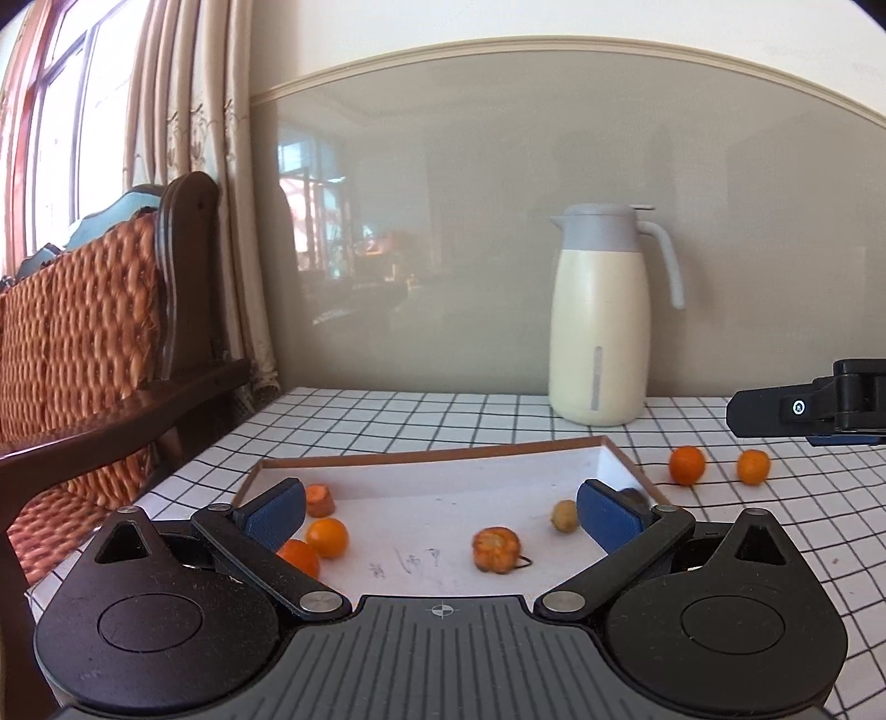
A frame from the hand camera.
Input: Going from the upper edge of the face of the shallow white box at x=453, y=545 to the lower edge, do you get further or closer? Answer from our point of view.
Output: Closer.
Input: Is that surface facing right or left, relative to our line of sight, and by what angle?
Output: 3 degrees left.
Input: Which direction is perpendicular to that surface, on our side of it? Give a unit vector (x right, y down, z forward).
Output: x=-0.05, y=-0.95, z=-0.30
